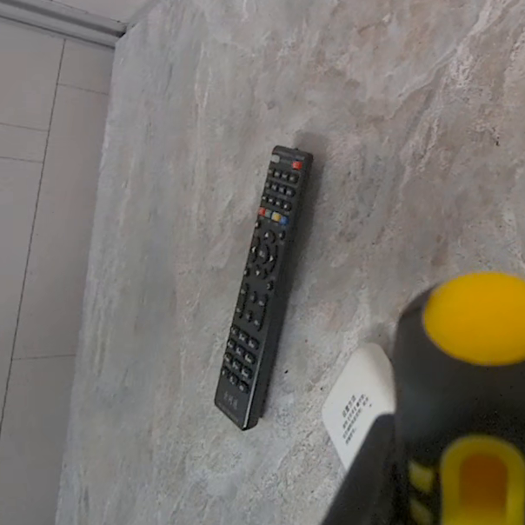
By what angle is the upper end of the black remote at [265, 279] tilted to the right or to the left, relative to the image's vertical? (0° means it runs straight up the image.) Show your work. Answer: Ends: upper [290, 147]; lower [236, 429]
Result: 11° to the right
